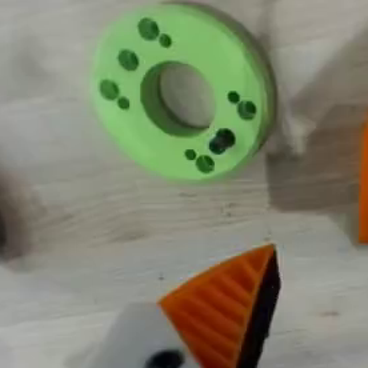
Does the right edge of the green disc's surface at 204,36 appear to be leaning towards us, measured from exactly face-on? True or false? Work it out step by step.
Normal (right, down, forward): x=-0.36, y=0.32, z=-0.87
Result: True
